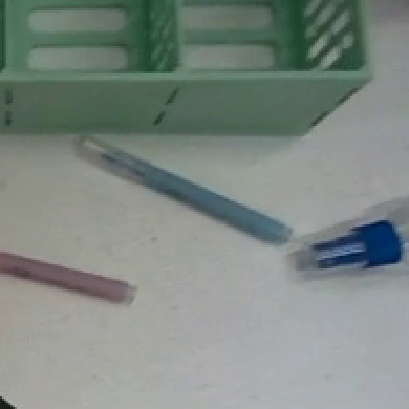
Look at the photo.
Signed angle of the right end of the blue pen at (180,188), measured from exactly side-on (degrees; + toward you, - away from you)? -3
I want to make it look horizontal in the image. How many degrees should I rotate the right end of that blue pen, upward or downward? Turn it 25 degrees up.
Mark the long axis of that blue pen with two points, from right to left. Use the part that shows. (289,239) and (79,142)
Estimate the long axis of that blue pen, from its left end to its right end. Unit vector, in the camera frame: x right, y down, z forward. x=0.89, y=0.45, z=0.08
